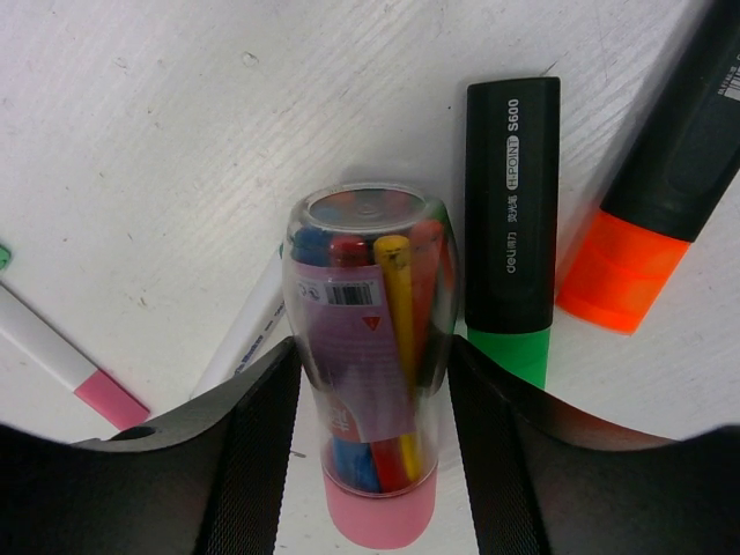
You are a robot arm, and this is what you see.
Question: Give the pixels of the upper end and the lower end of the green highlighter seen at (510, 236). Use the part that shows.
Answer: (517, 79) and (503, 383)

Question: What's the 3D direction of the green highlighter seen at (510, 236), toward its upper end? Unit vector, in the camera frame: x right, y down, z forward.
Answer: [-0.07, -0.93, -0.36]

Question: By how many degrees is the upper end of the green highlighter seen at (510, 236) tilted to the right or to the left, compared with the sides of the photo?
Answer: to the right by 3°

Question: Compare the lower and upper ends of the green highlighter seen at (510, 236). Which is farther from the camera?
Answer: the lower end

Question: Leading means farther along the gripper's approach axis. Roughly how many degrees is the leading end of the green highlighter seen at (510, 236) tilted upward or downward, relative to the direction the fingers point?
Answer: upward by 62°

